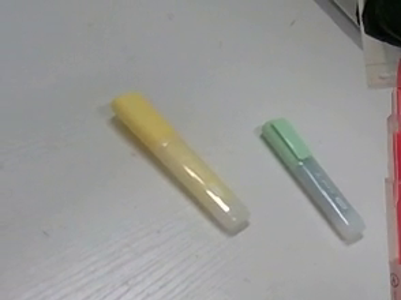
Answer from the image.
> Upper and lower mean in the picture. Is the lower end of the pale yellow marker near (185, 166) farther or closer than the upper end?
Closer
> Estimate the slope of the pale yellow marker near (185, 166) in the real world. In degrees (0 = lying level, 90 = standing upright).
4 deg
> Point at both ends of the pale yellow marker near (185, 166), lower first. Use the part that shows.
(242, 228) and (119, 95)
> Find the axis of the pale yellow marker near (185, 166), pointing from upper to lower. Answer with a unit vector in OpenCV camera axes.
x=0.62, y=0.71, z=-0.34
